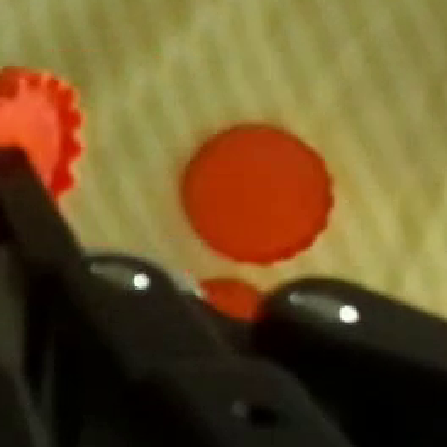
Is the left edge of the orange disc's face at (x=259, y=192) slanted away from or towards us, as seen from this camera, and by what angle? towards by 20 degrees
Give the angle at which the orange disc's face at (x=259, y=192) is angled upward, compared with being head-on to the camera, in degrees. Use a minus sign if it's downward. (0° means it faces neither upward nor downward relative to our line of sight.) -17
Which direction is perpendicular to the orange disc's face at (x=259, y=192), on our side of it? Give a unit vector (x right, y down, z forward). [0.30, 0.31, -0.90]
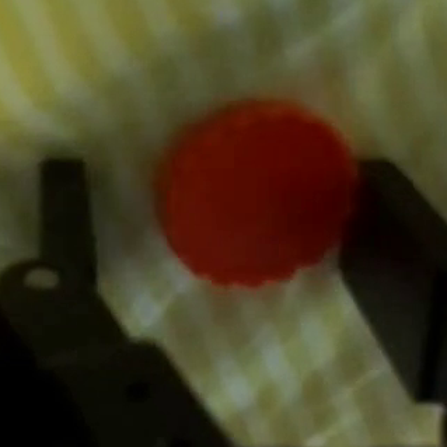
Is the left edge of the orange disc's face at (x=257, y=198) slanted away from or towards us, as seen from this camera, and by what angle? towards by 13 degrees
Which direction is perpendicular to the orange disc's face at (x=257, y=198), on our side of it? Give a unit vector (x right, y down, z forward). [0.17, 0.53, -0.83]
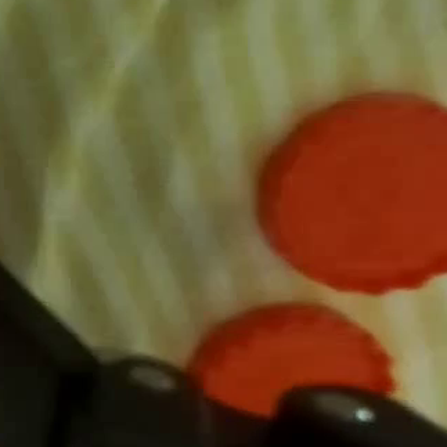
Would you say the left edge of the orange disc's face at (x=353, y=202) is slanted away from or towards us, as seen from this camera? towards
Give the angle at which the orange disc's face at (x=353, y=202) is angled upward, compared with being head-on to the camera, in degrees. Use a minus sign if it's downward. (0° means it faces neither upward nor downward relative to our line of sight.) -22
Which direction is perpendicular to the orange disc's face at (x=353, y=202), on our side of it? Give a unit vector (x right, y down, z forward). [0.39, 0.36, -0.85]
